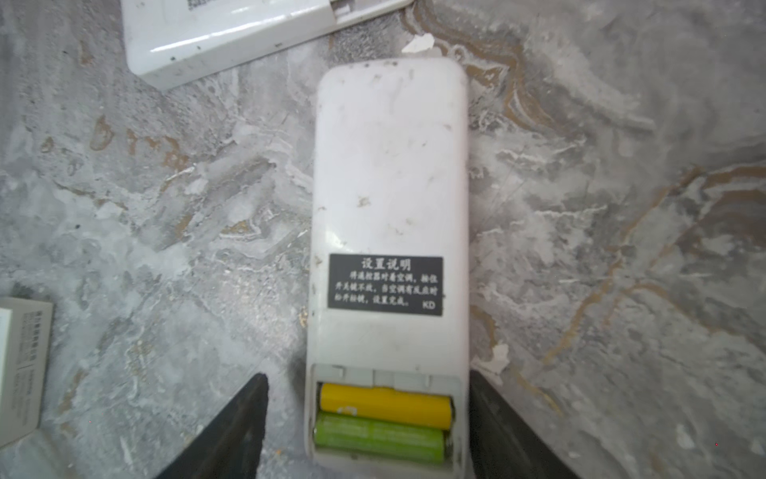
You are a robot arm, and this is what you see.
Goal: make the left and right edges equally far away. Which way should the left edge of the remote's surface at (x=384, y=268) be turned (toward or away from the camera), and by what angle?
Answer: turn it 5° toward the camera
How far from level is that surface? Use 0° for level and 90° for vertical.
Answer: 0°
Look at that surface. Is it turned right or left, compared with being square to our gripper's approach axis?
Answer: left
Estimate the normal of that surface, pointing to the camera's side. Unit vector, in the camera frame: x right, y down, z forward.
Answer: (-0.10, -0.05, -0.99)
